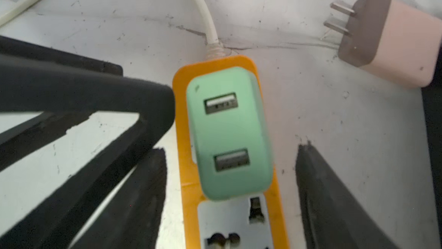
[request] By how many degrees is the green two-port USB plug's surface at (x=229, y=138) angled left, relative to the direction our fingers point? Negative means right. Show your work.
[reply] Normal (right, down, forward): x=-0.16, y=0.09, z=-0.98
Fingers: x=0.01, y=-0.75, z=0.66
Result: 11
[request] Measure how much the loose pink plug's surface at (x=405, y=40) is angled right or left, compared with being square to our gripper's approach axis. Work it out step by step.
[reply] Normal (right, down, forward): x=-0.07, y=0.09, z=-0.99
Fingers: x=0.01, y=-0.75, z=0.66
Result: 4° left.
